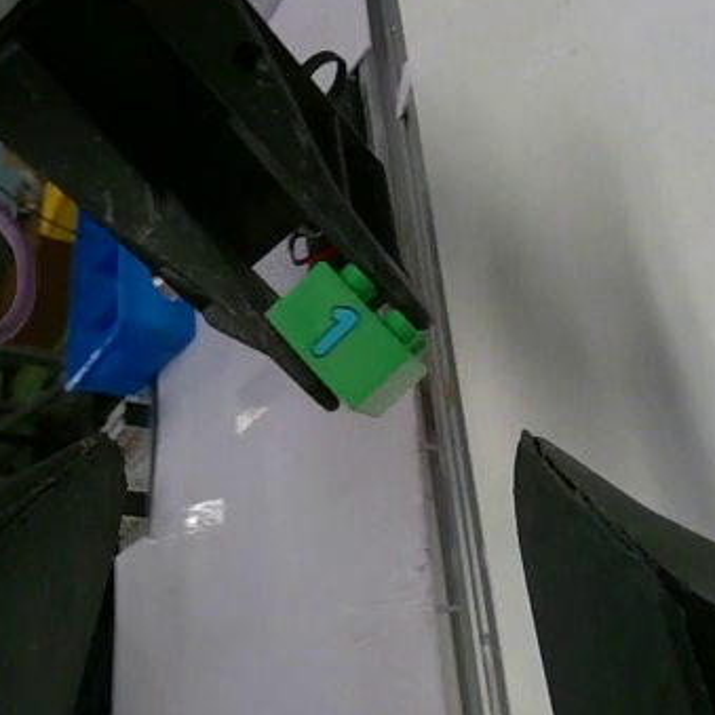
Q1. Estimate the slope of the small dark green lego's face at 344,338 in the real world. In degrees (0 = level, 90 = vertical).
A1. 47 degrees

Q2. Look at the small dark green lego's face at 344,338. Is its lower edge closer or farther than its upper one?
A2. closer

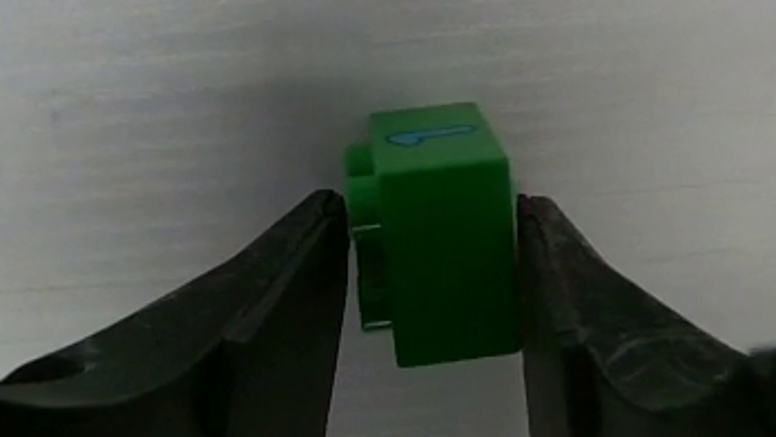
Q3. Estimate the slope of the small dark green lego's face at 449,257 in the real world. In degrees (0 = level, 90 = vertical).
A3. 1 degree

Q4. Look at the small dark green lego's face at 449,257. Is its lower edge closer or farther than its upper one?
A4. farther

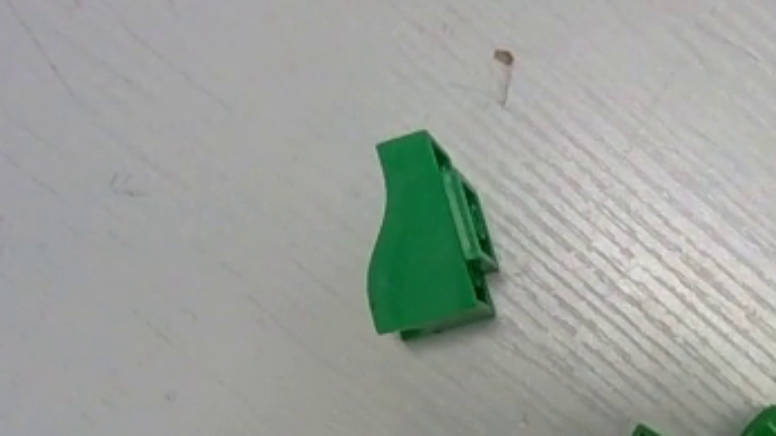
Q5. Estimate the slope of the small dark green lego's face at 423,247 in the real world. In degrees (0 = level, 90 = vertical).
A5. 3 degrees

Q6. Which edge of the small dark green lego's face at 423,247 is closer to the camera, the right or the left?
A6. the right edge

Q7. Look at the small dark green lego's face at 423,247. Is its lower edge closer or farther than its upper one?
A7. closer

